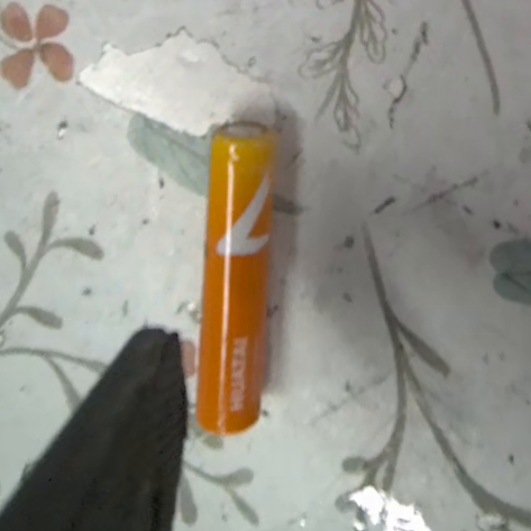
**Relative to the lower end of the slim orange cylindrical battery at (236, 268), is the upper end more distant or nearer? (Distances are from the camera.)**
nearer

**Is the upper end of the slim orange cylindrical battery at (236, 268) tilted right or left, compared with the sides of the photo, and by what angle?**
right by 3 deg

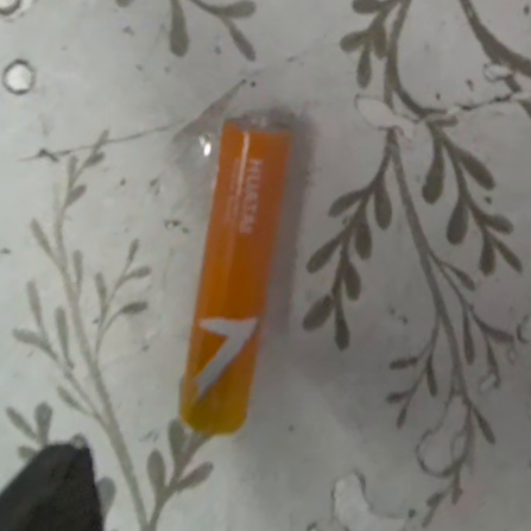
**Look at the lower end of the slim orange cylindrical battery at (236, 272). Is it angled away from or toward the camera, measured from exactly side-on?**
away from the camera

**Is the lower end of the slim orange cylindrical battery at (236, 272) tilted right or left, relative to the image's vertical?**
left

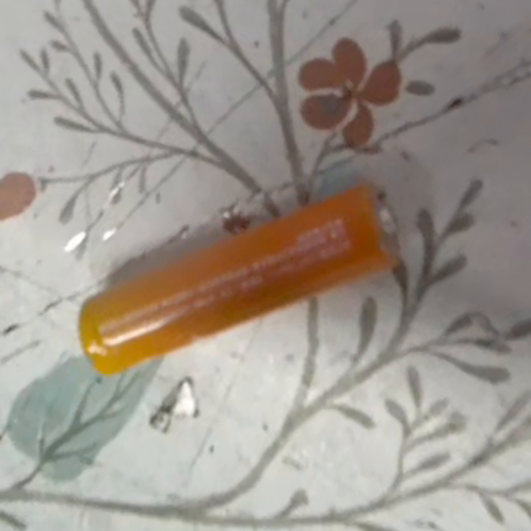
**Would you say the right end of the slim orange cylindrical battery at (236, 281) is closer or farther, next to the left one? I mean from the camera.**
closer

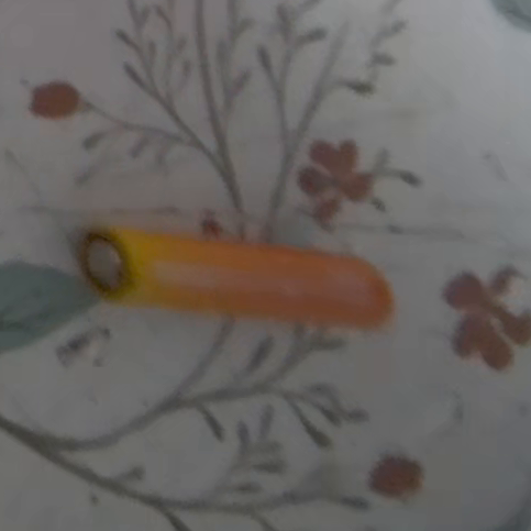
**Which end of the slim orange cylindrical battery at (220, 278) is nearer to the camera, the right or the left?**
the left end

